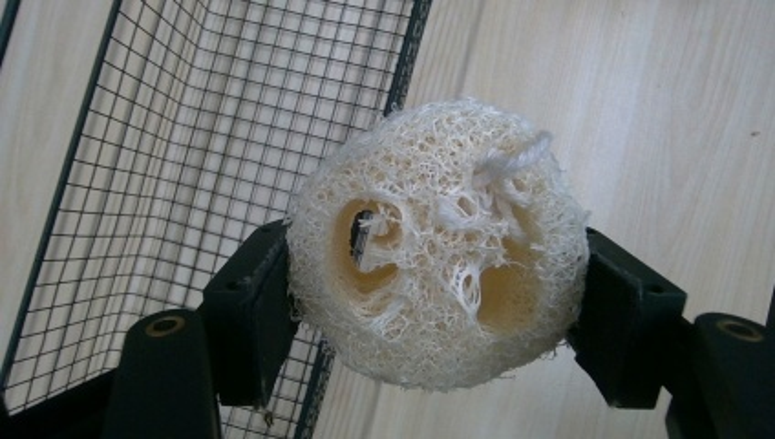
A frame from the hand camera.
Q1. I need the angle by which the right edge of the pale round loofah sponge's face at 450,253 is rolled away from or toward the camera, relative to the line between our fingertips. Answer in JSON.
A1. {"direction": "away", "degrees": 2}

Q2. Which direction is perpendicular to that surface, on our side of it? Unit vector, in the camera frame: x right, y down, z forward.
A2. (0.03, 0.06, -1.00)

